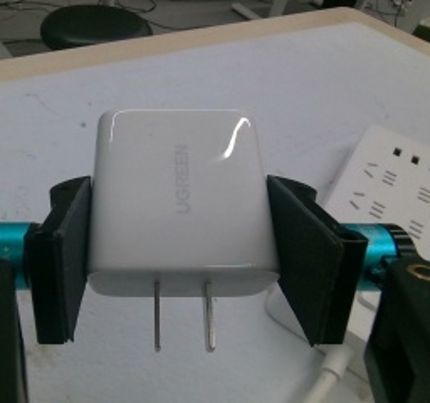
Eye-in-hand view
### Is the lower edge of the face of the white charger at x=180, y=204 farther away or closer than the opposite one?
Closer

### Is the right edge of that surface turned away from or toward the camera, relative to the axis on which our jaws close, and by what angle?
0 degrees

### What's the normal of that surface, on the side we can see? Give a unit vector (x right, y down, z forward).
(0.17, -0.50, -0.85)

